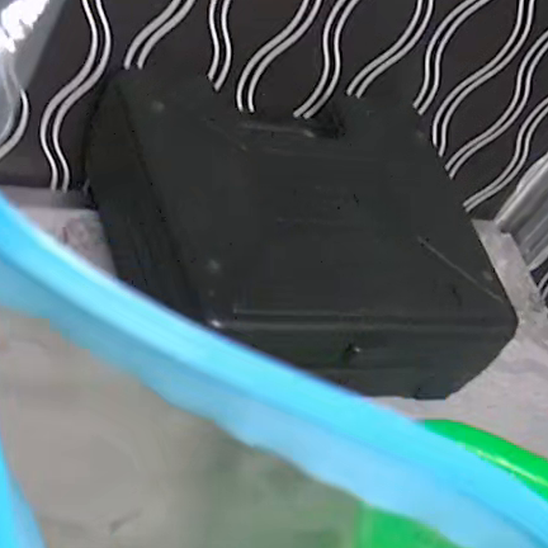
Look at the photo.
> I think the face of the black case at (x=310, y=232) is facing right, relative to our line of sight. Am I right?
Yes
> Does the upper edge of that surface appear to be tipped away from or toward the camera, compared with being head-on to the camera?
Away
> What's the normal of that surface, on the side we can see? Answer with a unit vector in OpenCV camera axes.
x=0.47, y=-0.68, z=-0.56
